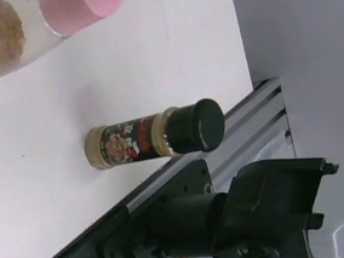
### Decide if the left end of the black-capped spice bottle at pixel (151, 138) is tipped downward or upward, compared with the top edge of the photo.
down

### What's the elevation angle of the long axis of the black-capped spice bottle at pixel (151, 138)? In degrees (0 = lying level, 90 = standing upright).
88°

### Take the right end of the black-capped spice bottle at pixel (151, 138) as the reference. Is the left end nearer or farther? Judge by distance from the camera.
farther

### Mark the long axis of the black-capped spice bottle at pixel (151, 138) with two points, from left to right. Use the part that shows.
(86, 152) and (224, 122)

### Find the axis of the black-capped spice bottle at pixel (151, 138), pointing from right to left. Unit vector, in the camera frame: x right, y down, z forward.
[-0.86, 0.15, 0.48]

